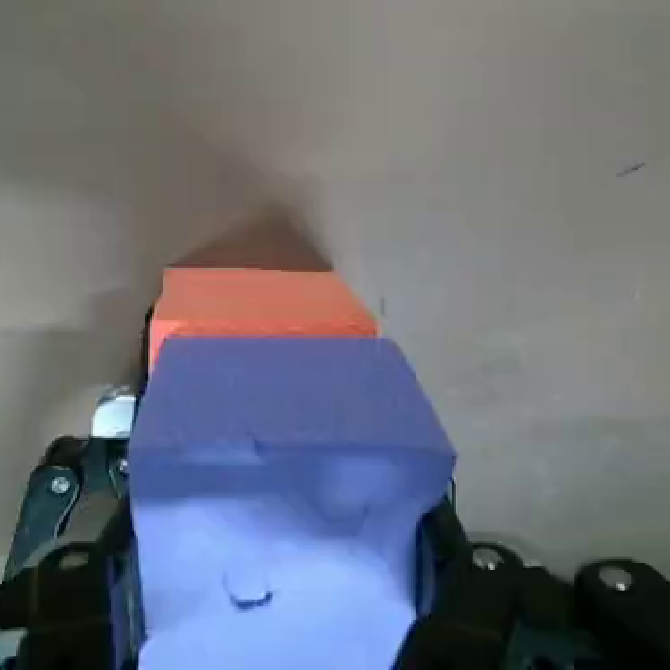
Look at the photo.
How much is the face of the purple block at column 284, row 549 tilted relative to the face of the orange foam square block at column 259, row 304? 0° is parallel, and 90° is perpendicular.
89 deg.
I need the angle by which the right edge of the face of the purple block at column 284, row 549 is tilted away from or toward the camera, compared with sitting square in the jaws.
7 deg away.
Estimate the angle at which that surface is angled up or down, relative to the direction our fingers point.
4 deg down.
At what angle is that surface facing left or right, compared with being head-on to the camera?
4 deg right.
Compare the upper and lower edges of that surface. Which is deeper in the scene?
Lower.
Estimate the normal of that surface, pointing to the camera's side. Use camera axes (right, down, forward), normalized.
(0.12, 0.31, -0.94)
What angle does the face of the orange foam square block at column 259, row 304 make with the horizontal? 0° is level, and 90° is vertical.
89 deg.
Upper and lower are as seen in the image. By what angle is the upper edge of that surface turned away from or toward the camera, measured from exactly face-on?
73 deg away.
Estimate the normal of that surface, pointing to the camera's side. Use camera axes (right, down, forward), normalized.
(0.08, -0.94, -0.33)
